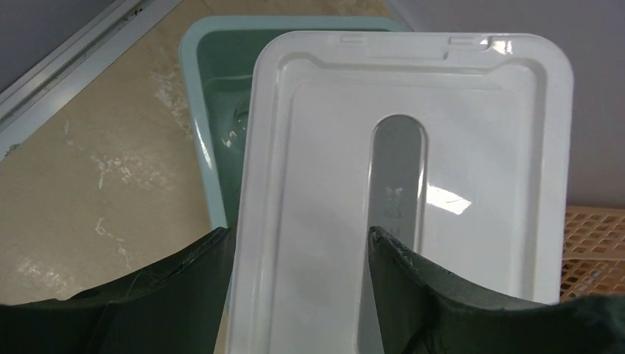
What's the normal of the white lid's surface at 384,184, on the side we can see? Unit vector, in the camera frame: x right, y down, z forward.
x=-0.10, y=-0.05, z=-0.99
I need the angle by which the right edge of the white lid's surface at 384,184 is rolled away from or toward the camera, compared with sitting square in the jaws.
5 degrees toward
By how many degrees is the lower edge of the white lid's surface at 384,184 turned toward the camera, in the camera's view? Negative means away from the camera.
2
